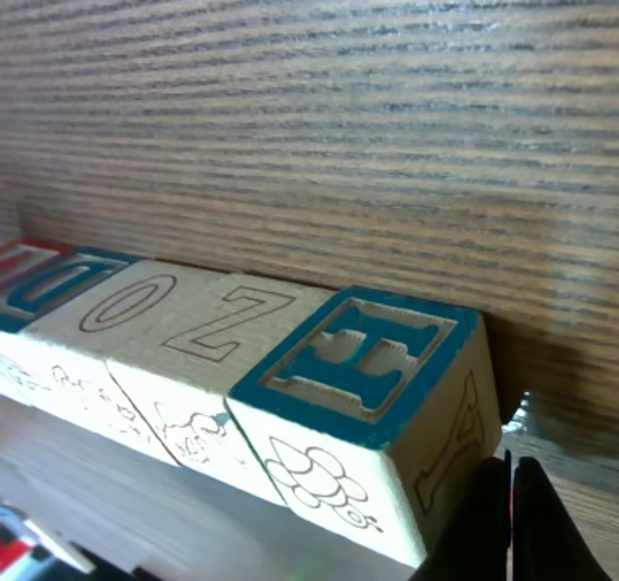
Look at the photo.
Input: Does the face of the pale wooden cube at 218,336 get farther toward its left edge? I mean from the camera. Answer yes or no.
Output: Yes.
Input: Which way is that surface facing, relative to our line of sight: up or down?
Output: Up.
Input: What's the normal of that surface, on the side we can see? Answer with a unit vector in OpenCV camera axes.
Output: (-0.32, -0.81, -0.48)
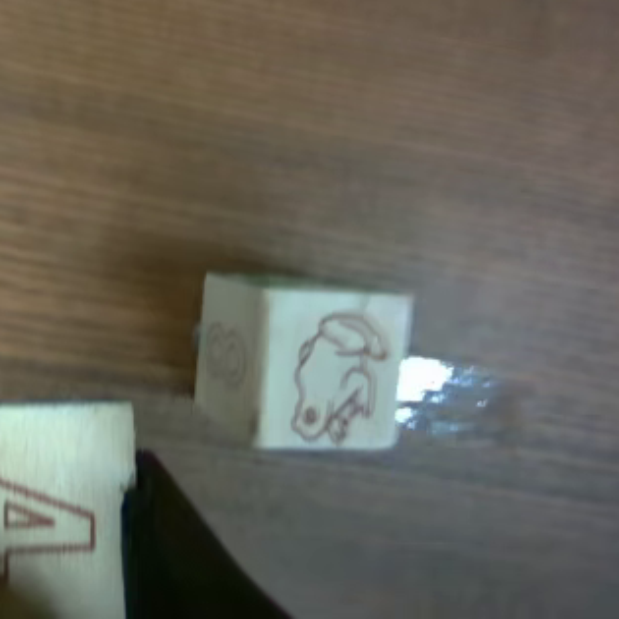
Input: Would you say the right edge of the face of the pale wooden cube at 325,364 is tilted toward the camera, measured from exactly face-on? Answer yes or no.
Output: No.
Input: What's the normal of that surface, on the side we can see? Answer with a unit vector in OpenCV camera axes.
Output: (0.48, 0.13, -0.86)
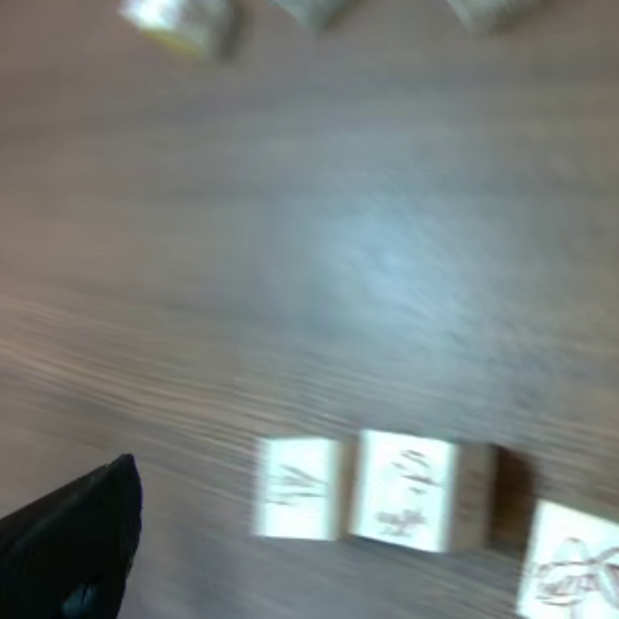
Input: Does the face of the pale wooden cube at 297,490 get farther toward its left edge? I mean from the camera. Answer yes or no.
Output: Yes.
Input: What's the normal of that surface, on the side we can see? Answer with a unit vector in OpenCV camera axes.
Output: (-0.63, -0.19, -0.75)
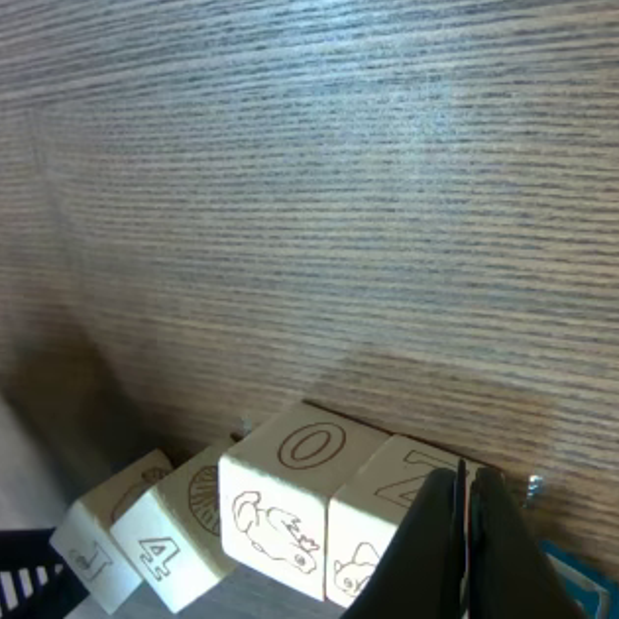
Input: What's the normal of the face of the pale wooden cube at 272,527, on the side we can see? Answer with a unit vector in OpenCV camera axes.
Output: (-0.58, 0.31, -0.75)
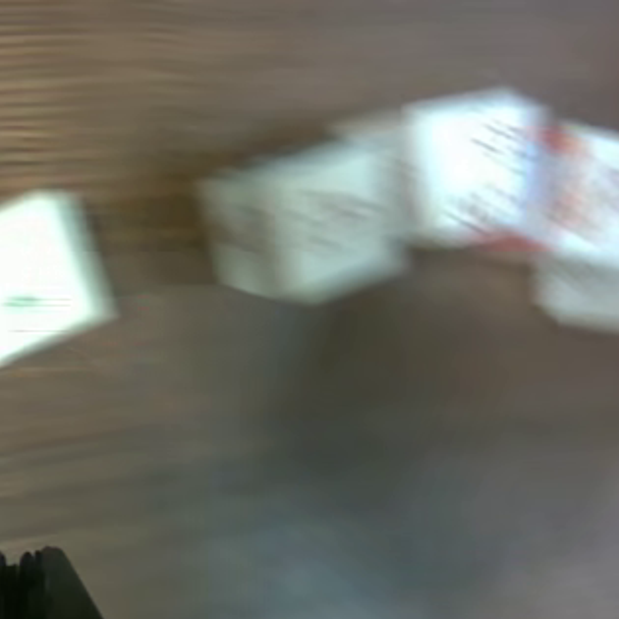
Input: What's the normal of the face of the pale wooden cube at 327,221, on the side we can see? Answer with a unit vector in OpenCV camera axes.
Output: (0.56, 0.14, -0.81)
